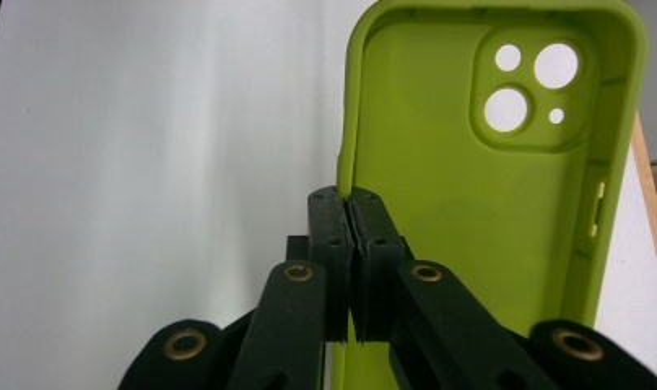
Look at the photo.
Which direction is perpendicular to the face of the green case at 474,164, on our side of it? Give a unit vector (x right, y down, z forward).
[-0.03, 0.16, -0.99]
